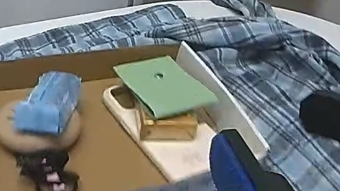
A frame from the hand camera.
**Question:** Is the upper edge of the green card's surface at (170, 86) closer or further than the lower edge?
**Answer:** further

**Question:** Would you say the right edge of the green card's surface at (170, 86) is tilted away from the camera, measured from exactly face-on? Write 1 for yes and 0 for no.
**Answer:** 1

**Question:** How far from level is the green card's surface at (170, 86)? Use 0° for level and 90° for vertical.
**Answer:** 6°

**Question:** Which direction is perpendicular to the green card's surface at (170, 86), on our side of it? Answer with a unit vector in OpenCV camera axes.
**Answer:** (0.14, -0.82, -0.55)

